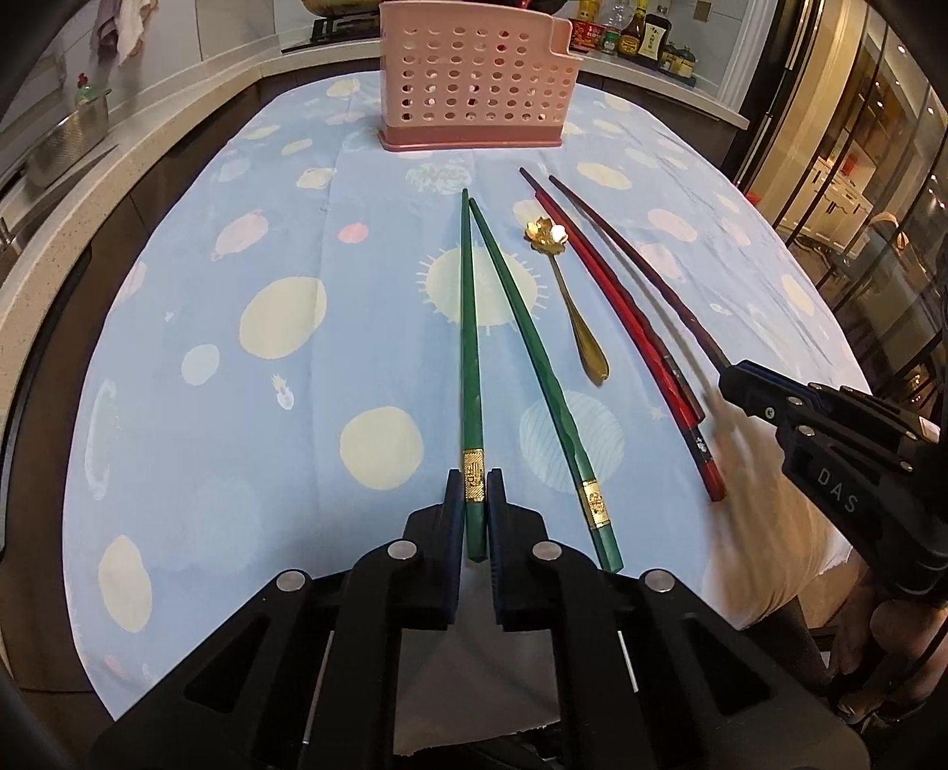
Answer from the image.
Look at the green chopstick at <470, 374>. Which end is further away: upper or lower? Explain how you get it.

Ends: lower <477, 561>; upper <464, 188>
Axis, upper to lower (right, down, forward): x=0.03, y=0.83, z=-0.55
Result: The upper end

